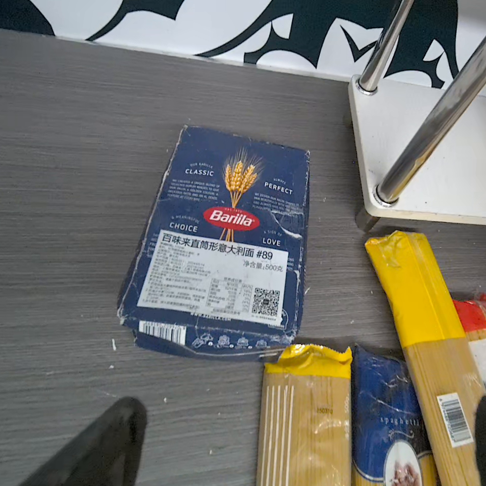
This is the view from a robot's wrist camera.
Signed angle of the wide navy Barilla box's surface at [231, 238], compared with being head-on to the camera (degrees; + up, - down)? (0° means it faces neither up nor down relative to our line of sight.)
25
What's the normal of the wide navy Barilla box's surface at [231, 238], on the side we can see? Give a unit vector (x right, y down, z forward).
x=0.03, y=-0.42, z=-0.91
